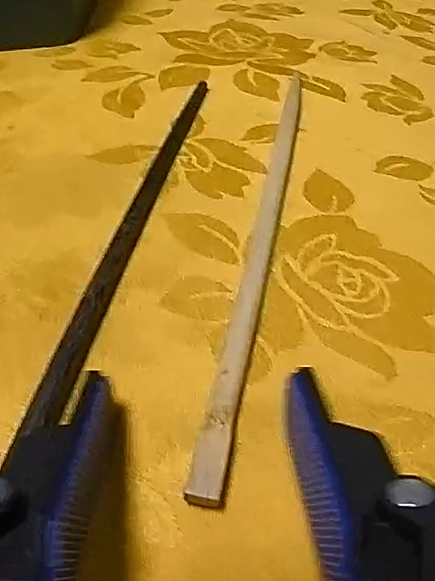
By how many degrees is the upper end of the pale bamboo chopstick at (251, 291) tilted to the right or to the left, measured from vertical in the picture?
13 degrees to the right
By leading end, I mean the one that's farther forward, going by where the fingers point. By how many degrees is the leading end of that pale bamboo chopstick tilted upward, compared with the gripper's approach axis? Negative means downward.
28
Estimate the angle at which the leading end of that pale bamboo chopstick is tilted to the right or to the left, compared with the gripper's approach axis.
15 degrees to the right
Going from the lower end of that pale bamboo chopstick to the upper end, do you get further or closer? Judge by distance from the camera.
further
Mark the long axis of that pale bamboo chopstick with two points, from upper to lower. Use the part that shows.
(298, 76) and (197, 504)
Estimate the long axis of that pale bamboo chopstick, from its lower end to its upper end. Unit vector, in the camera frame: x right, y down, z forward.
x=0.21, y=-0.71, z=0.67
